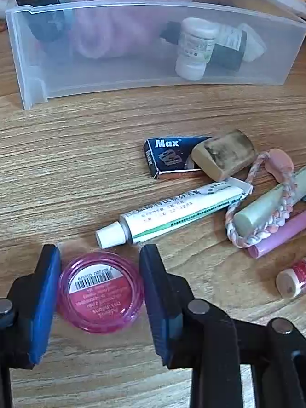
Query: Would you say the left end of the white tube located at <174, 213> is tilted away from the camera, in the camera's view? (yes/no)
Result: no
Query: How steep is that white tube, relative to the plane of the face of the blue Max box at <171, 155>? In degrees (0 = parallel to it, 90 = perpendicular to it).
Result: 3 degrees
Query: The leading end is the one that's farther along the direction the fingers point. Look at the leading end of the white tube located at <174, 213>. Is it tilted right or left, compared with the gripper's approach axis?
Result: right
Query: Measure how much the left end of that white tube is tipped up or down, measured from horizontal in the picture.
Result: down by 21 degrees
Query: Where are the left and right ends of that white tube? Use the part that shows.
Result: <96, 240> and <249, 182>
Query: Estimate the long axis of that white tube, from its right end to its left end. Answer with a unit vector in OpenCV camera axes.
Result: x=-0.88, y=0.30, z=-0.37
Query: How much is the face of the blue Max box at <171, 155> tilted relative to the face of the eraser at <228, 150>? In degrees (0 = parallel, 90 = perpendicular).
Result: 4 degrees
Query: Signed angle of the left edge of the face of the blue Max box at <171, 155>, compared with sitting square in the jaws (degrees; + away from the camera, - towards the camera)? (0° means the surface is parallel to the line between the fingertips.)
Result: 3
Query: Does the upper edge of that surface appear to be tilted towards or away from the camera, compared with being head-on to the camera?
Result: away
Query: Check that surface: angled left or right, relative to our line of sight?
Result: right
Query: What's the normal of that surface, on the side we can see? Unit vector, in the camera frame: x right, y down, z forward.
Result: x=0.12, y=-0.52, z=-0.85
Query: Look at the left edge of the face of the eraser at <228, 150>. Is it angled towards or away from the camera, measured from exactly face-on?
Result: towards
